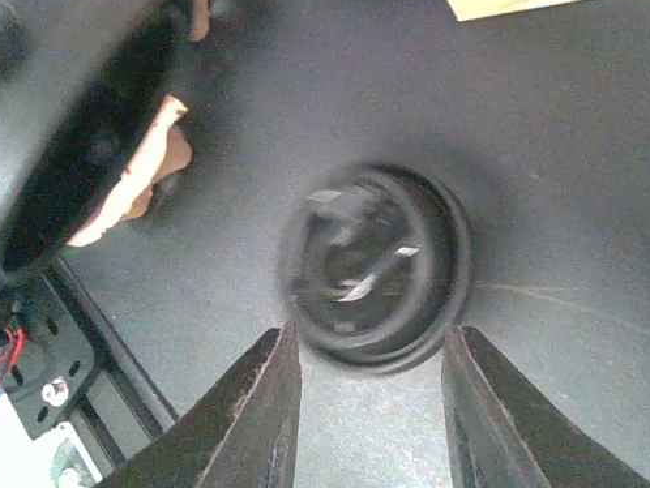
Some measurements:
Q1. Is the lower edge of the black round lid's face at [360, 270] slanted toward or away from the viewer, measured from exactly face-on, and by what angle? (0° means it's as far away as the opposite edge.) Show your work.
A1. Normal (right, down, forward): x=-0.43, y=-0.08, z=-0.90
Result: toward the viewer by 2°

